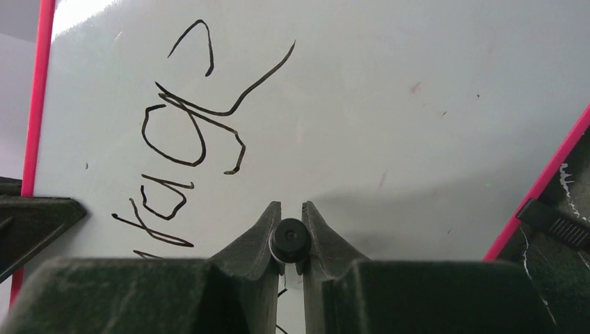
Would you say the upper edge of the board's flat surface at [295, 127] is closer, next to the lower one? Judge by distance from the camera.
Yes
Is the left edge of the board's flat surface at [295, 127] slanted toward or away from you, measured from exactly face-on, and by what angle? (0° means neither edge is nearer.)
2 degrees away from me
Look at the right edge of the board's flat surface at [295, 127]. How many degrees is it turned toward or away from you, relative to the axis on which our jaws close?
3 degrees toward me
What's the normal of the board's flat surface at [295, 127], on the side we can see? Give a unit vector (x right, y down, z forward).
(-0.03, 0.29, -0.96)
